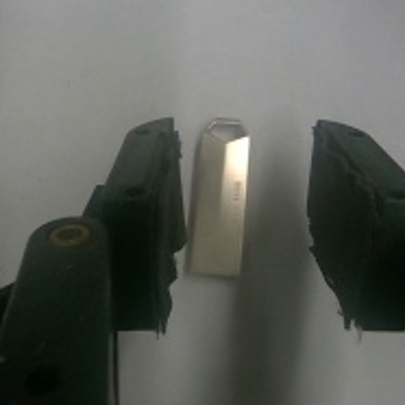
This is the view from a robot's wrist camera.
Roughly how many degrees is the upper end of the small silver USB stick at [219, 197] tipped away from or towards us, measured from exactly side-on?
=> 8 degrees away
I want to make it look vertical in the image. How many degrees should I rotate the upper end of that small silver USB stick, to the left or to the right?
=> turn it 7 degrees left
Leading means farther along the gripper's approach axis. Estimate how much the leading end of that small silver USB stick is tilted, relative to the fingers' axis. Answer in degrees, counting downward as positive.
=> -59
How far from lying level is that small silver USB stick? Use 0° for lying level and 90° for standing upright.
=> 1 degree
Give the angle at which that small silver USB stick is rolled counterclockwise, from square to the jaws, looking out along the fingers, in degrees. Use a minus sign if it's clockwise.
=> -8
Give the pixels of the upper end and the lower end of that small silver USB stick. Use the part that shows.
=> [227, 119] and [210, 277]
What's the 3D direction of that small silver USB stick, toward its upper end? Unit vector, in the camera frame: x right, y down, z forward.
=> x=0.12, y=-0.99, z=0.11
